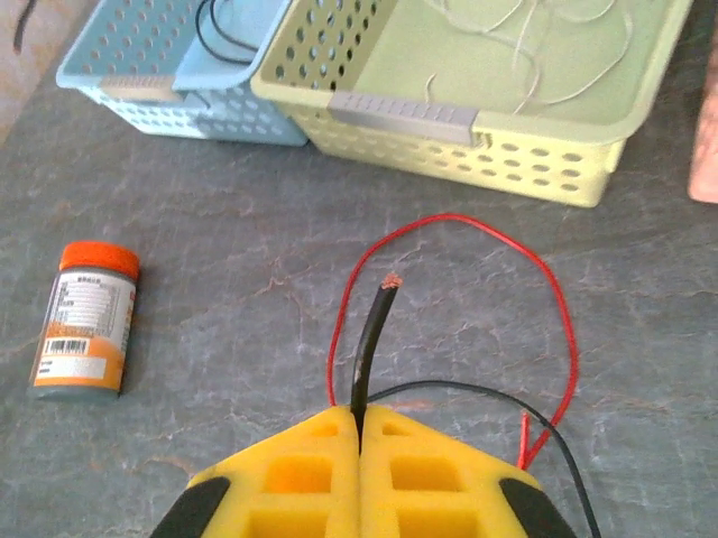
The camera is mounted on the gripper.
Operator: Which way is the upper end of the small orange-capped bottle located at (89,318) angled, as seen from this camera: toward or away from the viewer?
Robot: Away
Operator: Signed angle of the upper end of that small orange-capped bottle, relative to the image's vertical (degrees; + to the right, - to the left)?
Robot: 12
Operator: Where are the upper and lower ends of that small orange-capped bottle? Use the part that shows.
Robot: (105,242) and (72,399)
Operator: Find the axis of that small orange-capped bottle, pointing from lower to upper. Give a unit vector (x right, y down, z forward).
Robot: x=-0.05, y=-0.91, z=0.41
